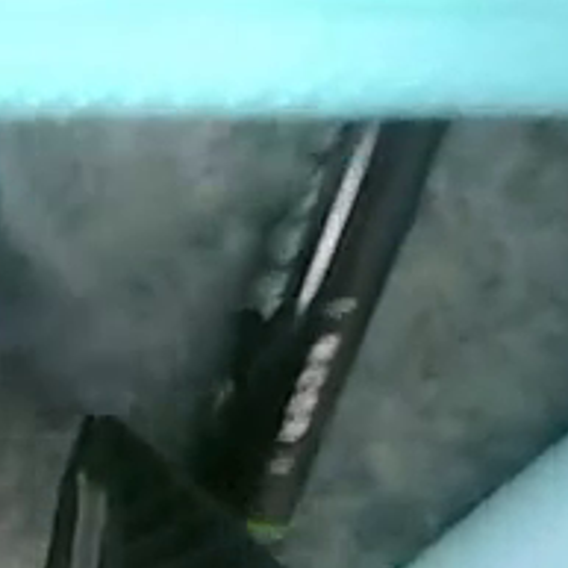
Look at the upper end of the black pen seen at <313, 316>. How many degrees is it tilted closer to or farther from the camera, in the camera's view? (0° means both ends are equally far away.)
closer to the camera by 8 deg
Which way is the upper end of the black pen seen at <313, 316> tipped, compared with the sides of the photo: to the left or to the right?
to the right
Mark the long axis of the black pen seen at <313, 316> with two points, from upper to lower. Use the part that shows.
<402, 107> and <227, 520>
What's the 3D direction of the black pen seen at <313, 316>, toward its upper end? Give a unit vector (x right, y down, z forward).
(0.37, -0.92, -0.12)
